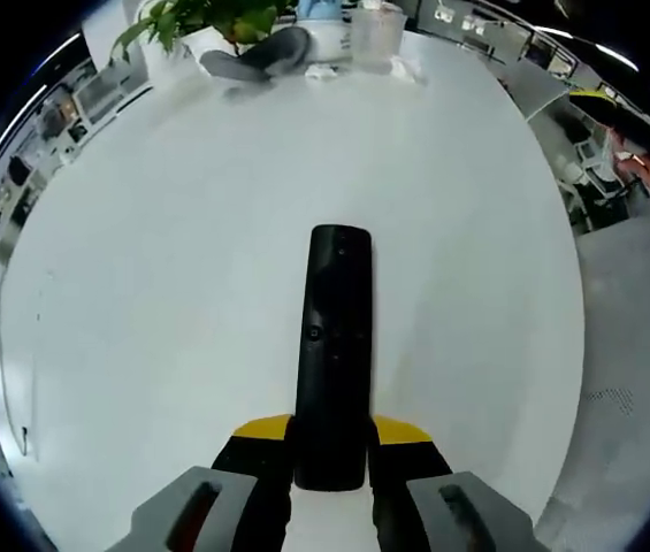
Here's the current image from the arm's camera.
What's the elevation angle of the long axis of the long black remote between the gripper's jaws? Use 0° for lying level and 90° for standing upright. 1 degree
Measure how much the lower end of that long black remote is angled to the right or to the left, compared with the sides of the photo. Left by 4 degrees
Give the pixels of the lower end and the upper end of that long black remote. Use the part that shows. (324, 490) and (344, 226)
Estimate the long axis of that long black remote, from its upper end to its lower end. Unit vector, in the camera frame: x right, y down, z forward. x=-0.08, y=0.92, z=-0.38
